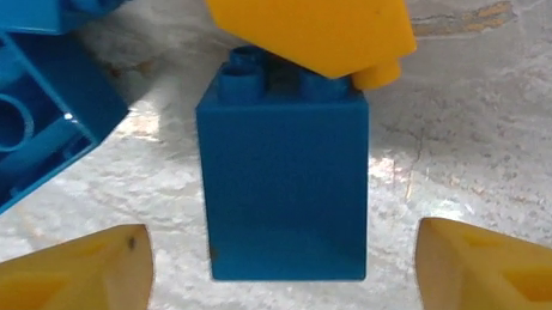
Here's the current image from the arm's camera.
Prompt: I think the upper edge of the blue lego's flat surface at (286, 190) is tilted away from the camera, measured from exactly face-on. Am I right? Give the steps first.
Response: Normal (right, down, forward): (-0.05, 0.44, -0.90)
Result: No

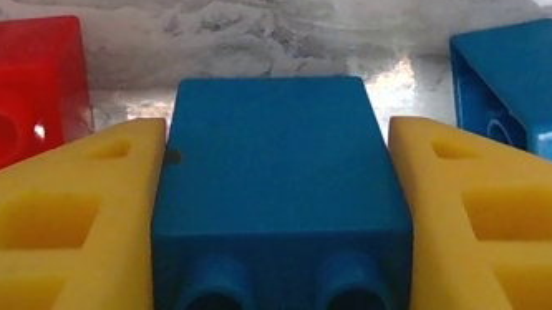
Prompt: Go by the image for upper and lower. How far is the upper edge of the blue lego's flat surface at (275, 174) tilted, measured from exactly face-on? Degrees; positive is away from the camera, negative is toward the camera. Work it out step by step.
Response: Normal (right, down, forward): (0.01, -0.83, -0.55)
Result: 55

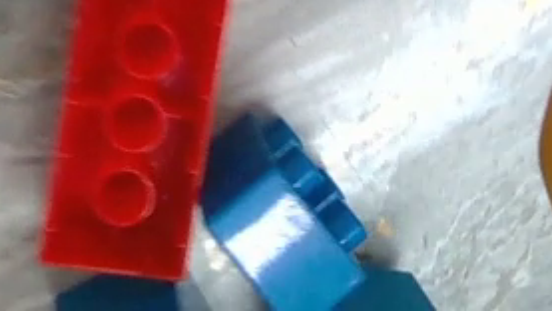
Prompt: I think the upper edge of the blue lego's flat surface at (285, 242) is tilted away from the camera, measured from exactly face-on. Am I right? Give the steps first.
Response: Normal (right, down, forward): (0.19, 0.39, -0.90)
Result: No

